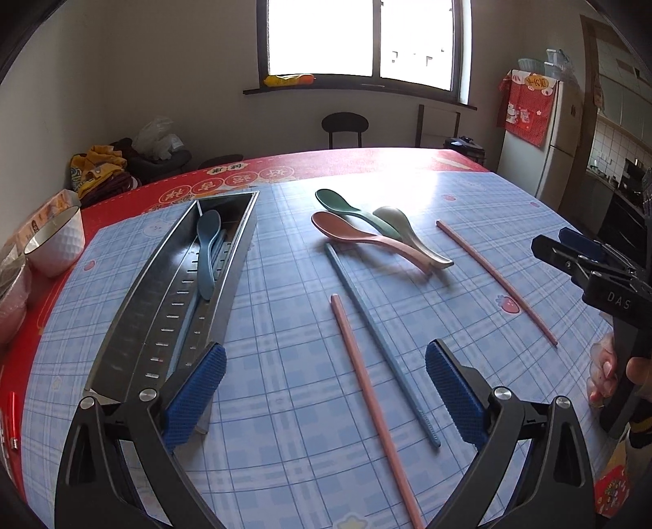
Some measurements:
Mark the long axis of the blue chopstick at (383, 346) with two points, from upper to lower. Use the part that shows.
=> (325, 243) and (437, 448)
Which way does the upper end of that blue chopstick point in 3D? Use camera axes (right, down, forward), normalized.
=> x=-0.32, y=-0.62, z=0.72
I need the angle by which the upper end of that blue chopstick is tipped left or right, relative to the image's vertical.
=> Left by 29 deg
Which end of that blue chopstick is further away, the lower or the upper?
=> Upper
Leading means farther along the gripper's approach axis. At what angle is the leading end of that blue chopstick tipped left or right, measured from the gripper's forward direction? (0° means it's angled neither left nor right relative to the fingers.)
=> Left by 20 deg
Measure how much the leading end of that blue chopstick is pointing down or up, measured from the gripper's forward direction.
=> Up by 26 deg
